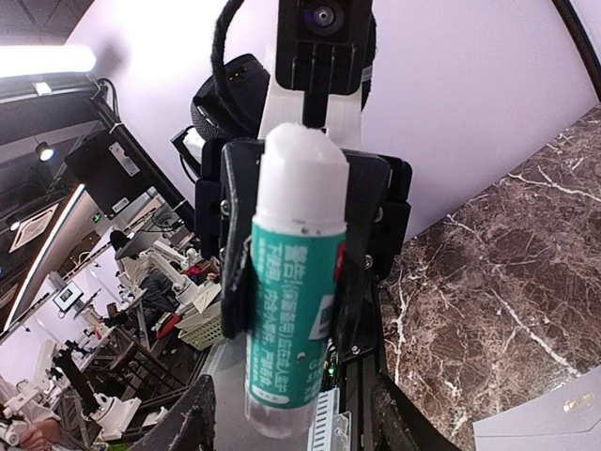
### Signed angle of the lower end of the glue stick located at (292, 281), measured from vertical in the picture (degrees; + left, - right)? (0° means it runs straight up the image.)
6

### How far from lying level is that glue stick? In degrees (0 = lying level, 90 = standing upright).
46 degrees

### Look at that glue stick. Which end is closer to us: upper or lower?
upper

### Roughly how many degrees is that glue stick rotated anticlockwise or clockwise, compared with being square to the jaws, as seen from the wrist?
6 degrees clockwise

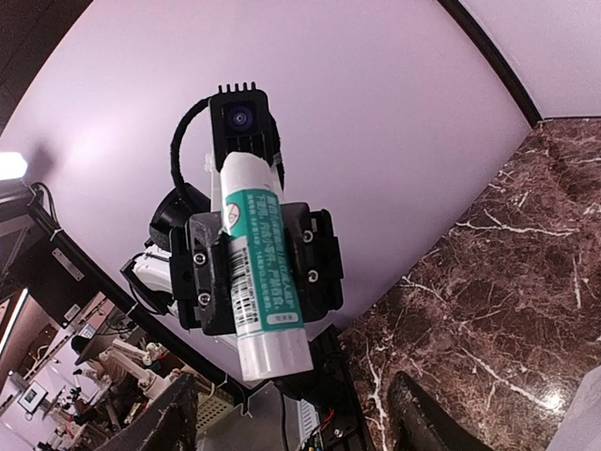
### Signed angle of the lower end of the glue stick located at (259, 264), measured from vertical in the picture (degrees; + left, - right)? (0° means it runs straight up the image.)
-8

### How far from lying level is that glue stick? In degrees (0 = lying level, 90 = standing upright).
41 degrees

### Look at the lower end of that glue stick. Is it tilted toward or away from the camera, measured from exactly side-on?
toward

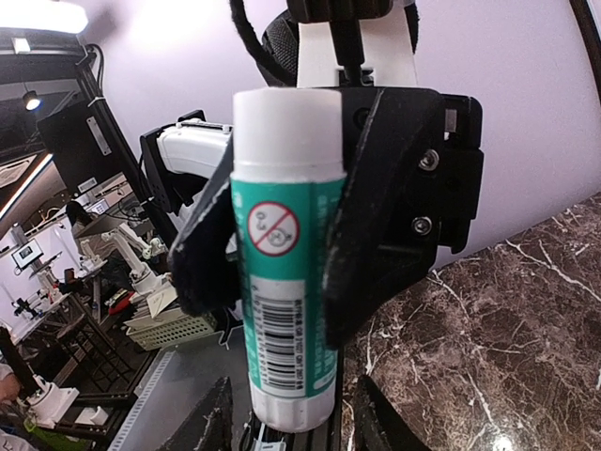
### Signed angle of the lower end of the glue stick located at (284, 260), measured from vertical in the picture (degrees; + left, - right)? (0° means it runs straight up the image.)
-2

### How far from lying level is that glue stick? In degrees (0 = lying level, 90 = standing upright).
65 degrees

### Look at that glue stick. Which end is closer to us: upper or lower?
upper

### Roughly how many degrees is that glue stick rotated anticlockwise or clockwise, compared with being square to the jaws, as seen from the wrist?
1 degree anticlockwise

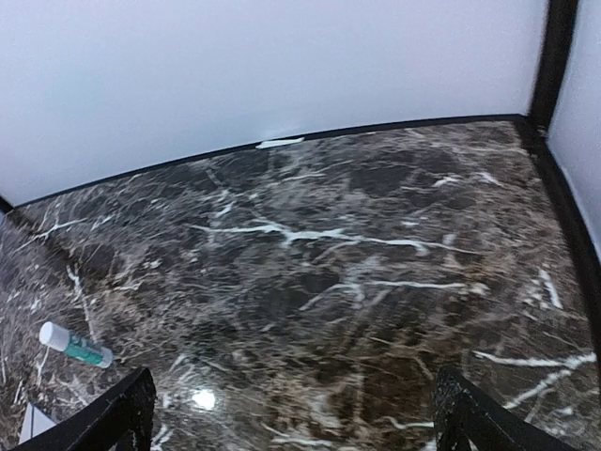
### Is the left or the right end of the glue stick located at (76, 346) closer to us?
left

